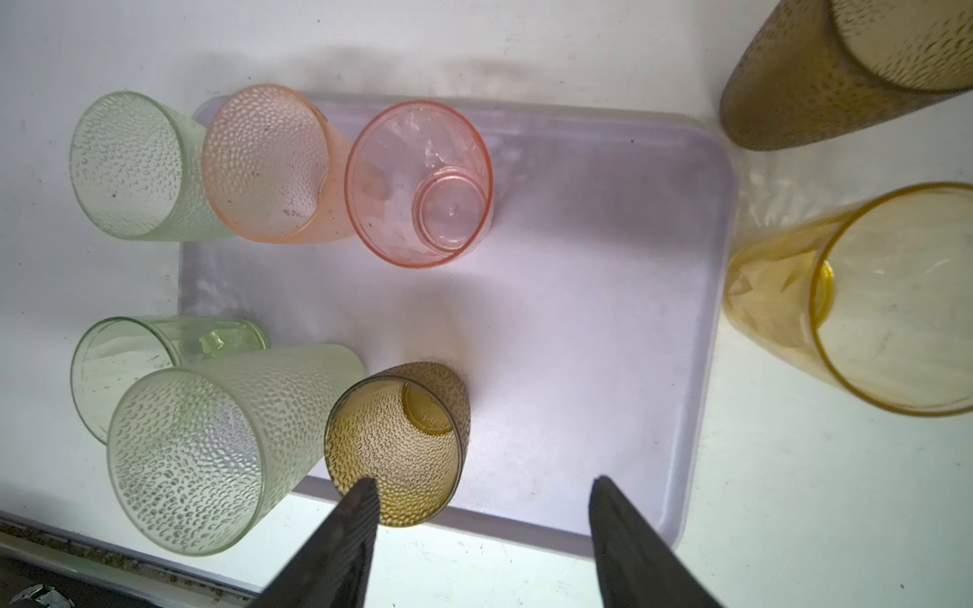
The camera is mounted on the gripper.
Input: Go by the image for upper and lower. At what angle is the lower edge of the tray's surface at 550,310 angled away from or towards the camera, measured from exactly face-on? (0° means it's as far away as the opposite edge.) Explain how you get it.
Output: Normal (right, down, forward): x=-0.14, y=0.08, z=-0.99
Result: away by 6 deg
